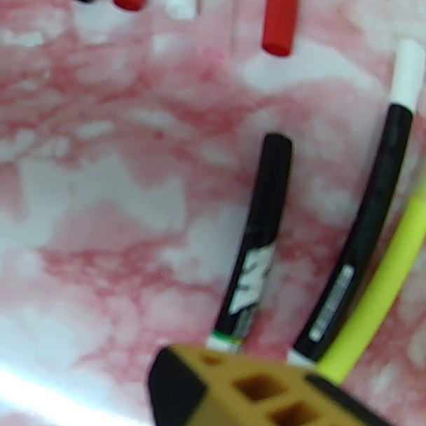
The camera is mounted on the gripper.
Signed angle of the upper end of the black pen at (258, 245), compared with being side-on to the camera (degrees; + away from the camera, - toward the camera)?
5
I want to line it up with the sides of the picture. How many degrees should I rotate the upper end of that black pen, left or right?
Turn it 15 deg left
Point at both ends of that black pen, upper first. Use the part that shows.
(280, 133) and (222, 352)
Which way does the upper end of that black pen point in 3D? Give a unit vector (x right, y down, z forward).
(0.25, -0.96, 0.13)
